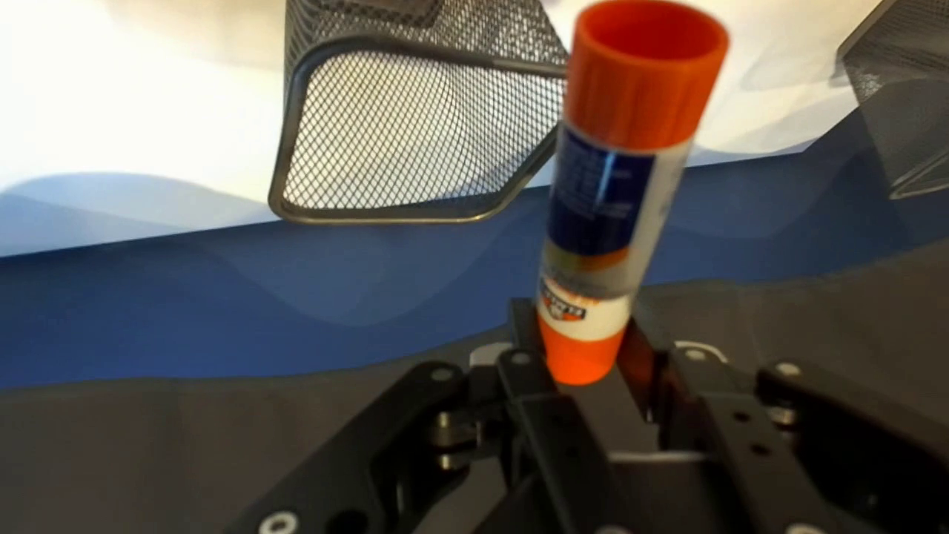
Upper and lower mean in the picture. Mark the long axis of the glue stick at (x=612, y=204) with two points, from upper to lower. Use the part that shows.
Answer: (x=668, y=2) and (x=563, y=382)
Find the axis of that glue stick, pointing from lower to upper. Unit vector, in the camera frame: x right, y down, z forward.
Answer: (0.02, -0.68, -0.73)
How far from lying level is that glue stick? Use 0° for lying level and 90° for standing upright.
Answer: 22°
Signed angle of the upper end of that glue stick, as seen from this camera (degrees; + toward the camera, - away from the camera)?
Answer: 44
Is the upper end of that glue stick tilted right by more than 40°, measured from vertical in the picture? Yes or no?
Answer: No
